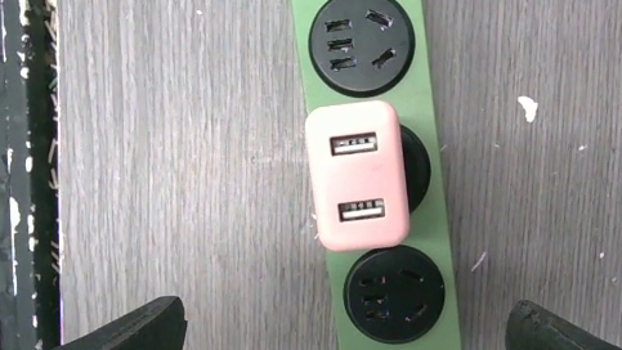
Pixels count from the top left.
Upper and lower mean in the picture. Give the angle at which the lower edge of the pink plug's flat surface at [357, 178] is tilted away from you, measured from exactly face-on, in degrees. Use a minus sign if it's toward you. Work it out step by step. Normal (right, down, forward): [-0.08, 0.00, -1.00]
Result: 0
